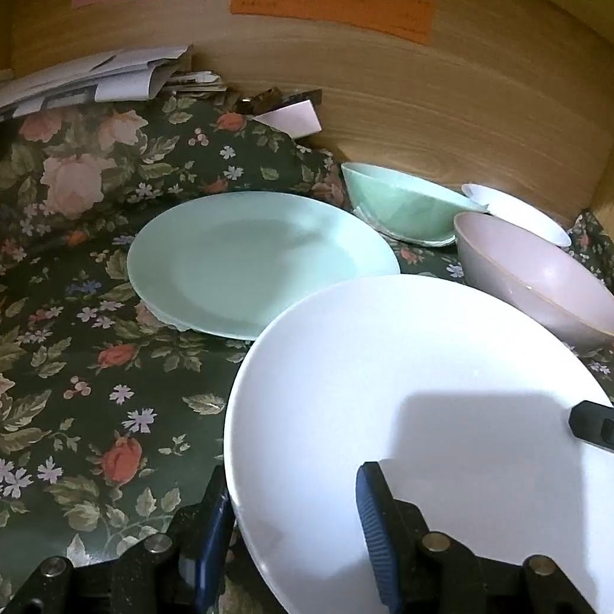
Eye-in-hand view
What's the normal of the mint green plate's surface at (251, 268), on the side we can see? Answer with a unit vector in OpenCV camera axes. x=0.14, y=-0.76, z=-0.63
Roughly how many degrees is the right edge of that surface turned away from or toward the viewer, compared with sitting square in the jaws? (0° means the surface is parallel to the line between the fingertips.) 6 degrees away from the viewer.
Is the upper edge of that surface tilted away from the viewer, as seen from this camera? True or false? True.
